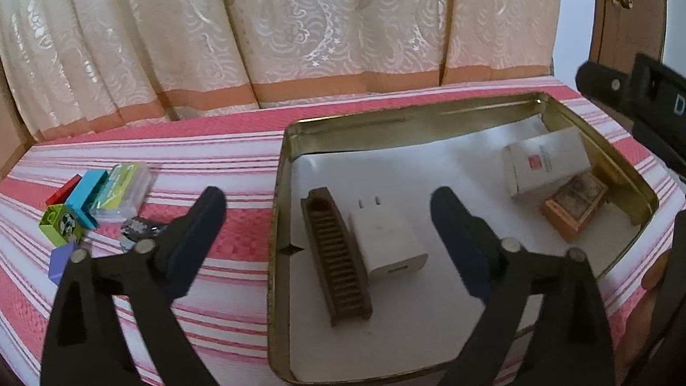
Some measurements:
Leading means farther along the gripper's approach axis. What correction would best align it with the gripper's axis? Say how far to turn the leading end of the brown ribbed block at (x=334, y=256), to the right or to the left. turn it 13° to the right
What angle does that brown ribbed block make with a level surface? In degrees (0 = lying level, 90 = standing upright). 0°
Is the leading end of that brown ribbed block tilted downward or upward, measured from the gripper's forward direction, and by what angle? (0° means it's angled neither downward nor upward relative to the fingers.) 14° upward
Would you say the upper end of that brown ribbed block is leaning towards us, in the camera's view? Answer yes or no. no
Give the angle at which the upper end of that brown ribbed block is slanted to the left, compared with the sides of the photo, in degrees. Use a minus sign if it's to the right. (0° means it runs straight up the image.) 17
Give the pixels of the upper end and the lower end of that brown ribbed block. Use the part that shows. (x=314, y=189) and (x=355, y=322)
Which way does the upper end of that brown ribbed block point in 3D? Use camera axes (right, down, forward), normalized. [-0.27, -0.70, 0.67]
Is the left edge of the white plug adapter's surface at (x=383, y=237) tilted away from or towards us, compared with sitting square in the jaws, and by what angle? 5° away from us
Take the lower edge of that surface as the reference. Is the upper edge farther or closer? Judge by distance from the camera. farther
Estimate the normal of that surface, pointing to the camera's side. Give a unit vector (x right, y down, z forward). [-0.05, -0.71, -0.70]
